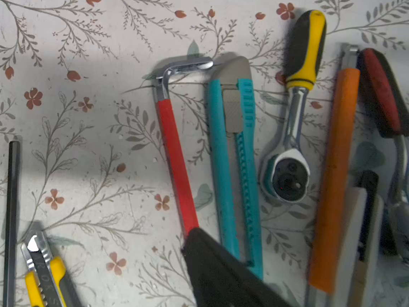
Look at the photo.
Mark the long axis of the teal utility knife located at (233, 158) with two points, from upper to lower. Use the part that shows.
(226, 58) and (241, 273)
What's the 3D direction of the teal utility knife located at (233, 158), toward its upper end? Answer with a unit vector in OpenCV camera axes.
(-0.01, -1.00, -0.02)
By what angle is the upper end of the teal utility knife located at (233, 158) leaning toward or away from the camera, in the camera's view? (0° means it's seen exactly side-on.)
2° toward the camera
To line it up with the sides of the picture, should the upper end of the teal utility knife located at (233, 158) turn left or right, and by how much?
turn it 4° right
